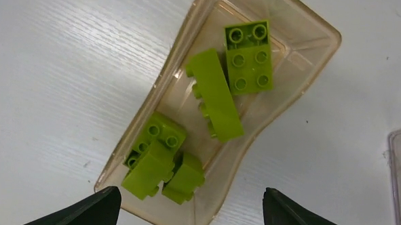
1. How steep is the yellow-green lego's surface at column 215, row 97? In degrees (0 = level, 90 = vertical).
1°.
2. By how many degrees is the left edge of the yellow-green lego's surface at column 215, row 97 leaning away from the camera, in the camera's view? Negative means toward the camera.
-6
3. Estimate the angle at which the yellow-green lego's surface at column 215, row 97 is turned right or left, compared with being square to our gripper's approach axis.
Right by 3°.
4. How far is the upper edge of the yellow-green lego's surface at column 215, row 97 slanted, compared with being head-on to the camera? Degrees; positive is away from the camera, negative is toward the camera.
-6
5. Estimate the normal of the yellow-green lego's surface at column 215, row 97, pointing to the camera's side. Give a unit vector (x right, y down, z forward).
[0.05, 0.16, -0.99]
